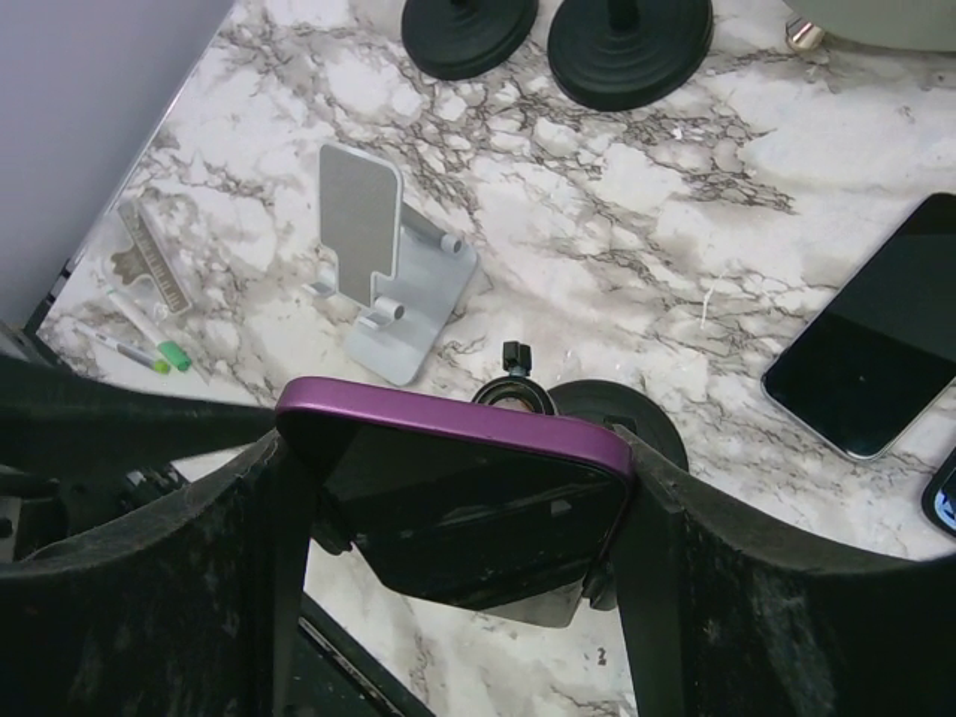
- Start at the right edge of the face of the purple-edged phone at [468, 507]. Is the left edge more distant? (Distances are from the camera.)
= yep
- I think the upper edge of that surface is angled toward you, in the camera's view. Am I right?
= yep
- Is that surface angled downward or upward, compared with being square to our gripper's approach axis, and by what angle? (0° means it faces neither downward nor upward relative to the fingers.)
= 3° down
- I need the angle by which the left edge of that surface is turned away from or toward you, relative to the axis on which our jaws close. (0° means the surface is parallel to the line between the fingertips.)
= 8° away
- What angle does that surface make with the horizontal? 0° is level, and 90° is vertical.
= 64°
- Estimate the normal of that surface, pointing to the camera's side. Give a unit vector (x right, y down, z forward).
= (-0.14, 0.78, -0.61)
